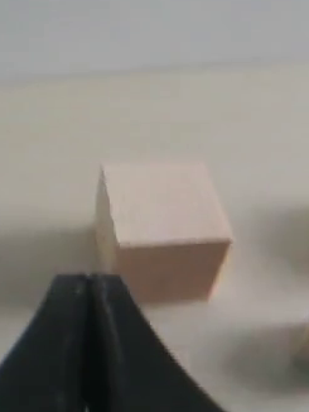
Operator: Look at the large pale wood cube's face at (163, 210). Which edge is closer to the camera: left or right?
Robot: The left edge
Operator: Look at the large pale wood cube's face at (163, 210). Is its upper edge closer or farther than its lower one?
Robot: Farther
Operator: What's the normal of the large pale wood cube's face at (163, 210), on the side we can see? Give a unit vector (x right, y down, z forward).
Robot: (0.15, -0.70, -0.70)
